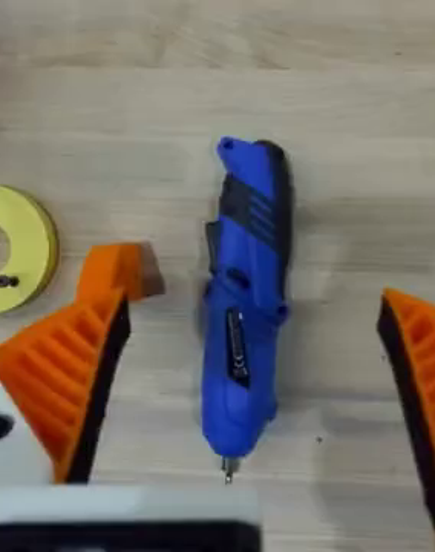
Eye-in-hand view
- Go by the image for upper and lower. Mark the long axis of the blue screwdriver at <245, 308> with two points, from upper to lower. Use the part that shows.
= <261, 140> and <229, 483>
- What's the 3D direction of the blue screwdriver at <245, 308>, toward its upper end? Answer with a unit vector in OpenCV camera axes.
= (0.09, -1.00, 0.00)
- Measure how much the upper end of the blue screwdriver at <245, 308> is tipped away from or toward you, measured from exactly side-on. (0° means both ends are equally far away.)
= 3° toward me
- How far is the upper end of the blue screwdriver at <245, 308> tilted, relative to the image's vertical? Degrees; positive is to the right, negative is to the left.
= 5
